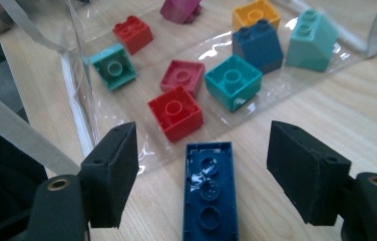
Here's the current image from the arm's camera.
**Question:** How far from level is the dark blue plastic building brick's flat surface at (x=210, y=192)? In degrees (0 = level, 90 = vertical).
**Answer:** 1°

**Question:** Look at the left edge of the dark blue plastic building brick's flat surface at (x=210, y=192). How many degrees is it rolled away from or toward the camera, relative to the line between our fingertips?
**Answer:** away from the camera by 11°

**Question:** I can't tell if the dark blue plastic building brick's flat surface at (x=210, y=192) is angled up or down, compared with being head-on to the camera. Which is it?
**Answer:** up

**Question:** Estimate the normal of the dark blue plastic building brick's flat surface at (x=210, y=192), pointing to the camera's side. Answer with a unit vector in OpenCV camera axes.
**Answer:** x=-0.16, y=-0.50, z=-0.85

